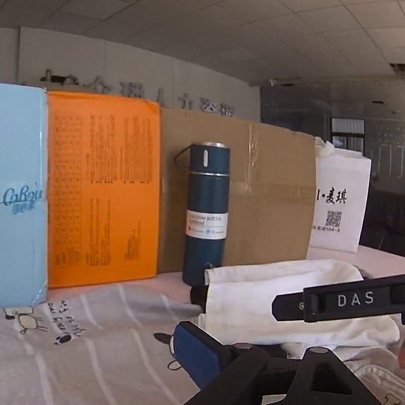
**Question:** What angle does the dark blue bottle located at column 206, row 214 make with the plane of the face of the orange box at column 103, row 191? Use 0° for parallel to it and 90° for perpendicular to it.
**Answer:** 4°

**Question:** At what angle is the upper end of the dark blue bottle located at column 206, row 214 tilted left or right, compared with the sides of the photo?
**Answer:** 7° right

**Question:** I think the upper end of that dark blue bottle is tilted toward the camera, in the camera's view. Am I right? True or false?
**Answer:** true

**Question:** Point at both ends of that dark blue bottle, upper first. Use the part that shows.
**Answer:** column 213, row 142 and column 196, row 286

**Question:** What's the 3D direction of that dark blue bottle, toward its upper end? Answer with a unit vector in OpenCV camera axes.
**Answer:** (0.12, -0.99, -0.11)

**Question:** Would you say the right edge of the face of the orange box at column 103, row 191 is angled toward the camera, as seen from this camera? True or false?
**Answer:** false

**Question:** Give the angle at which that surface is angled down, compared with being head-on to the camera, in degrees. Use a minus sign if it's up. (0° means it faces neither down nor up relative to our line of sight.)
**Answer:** 3

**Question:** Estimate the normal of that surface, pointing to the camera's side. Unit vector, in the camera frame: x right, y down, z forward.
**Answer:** (0.61, 0.09, -0.79)

